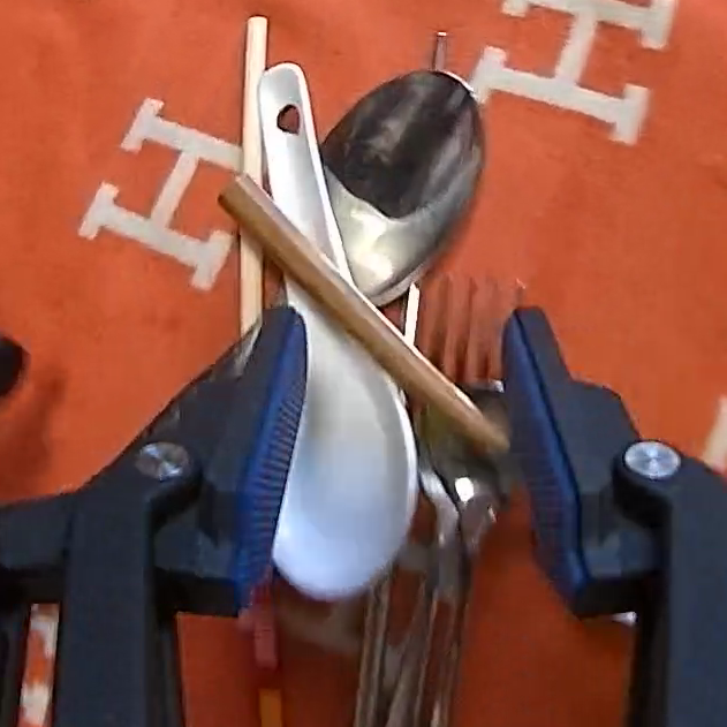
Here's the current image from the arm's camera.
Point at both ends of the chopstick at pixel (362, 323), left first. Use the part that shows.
(226, 184) and (503, 455)
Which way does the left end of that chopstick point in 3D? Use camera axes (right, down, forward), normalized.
[-0.70, -0.70, 0.13]
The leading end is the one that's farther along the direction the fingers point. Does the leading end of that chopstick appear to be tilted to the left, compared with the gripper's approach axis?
Yes
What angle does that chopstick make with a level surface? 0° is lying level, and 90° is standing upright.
3 degrees
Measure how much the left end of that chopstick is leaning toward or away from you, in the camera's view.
11 degrees away
